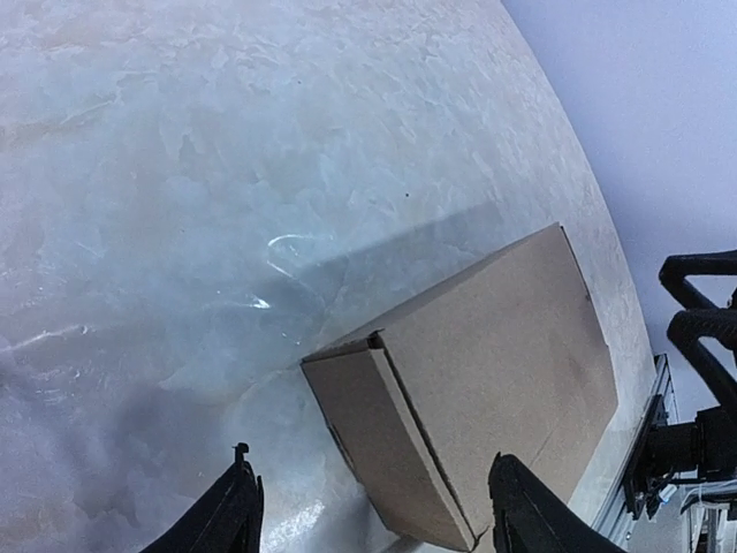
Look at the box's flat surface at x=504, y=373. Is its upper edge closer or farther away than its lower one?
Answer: farther away
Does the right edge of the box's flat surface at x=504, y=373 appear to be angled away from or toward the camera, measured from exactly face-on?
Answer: away
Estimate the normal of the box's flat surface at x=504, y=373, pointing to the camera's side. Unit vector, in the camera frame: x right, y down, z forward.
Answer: [0.60, -0.27, -0.75]
